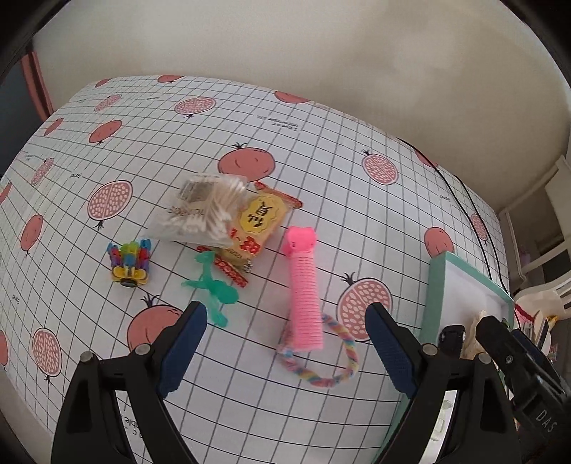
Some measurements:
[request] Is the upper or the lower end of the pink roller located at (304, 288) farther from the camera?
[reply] Upper
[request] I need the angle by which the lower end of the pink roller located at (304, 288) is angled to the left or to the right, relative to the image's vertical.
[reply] Right by 4 deg
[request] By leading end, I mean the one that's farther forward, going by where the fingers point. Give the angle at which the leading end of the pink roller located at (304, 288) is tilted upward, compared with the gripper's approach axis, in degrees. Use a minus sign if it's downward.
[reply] 44
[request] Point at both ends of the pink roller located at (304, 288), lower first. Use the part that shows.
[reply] (308, 351) and (298, 225)
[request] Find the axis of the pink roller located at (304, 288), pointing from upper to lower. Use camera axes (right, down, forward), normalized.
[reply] (0.04, 0.83, -0.56)
